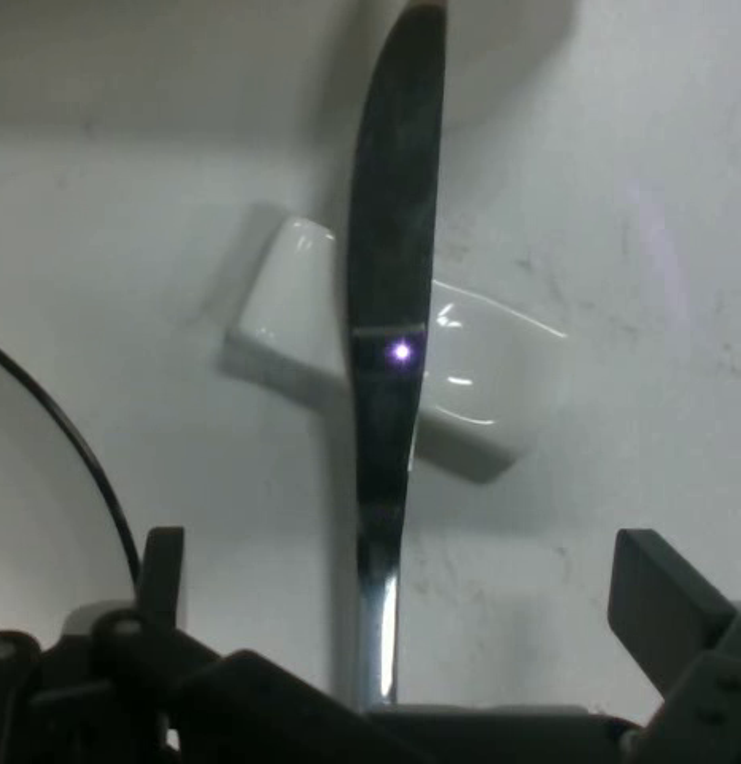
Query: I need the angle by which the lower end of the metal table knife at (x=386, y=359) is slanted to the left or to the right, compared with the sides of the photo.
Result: 2 degrees to the left.
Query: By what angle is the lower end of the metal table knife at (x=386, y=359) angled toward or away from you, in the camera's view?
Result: 4 degrees away from me.
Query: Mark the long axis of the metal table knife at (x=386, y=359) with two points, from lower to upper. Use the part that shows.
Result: (x=373, y=708) and (x=402, y=0)
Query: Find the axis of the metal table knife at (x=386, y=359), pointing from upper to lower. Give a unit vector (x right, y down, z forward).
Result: (-0.04, 1.00, 0.09)
